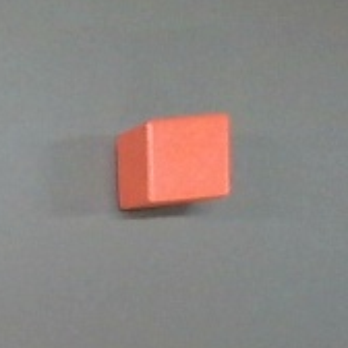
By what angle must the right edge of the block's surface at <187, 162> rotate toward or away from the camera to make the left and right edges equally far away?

Turn it toward the camera by 24°.

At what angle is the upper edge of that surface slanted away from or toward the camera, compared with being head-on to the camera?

Away by 6°.

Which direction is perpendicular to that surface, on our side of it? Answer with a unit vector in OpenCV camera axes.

[0.40, -0.09, -0.91]

